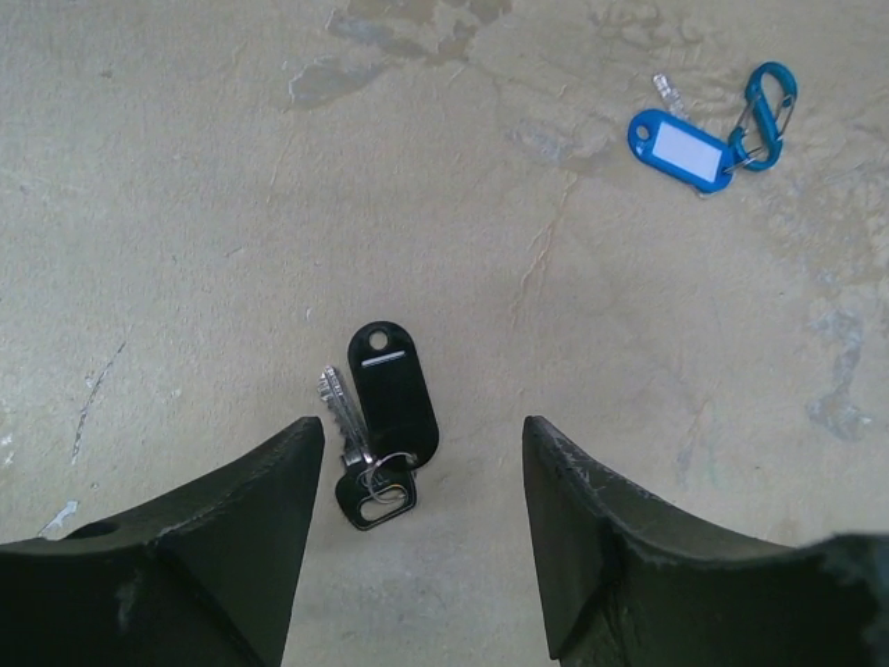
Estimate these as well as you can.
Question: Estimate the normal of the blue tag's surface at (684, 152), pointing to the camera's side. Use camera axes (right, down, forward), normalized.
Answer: [0.23, -0.04, -0.97]

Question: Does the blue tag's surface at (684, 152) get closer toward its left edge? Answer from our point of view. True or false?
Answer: true

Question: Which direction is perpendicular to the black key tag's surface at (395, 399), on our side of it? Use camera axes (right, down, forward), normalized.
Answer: [0.27, -0.14, -0.95]

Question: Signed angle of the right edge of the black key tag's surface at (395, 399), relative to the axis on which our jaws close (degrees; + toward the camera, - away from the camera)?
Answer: -16

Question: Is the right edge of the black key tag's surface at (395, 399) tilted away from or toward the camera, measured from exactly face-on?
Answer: away from the camera

